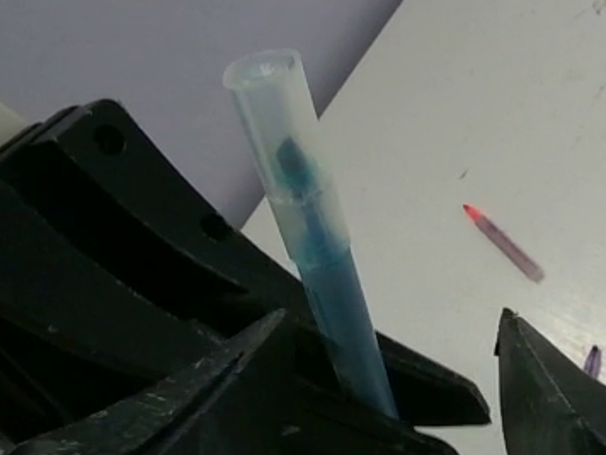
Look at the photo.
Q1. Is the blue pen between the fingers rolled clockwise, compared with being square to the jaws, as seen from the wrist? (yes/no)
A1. no

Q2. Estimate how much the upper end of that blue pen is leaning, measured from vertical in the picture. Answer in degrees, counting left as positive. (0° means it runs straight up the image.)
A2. 19

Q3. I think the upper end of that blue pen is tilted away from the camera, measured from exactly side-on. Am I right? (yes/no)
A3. no

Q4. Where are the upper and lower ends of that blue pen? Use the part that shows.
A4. (254, 54) and (378, 422)

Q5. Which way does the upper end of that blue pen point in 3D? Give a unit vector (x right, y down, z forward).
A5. [-0.27, -0.79, -0.56]

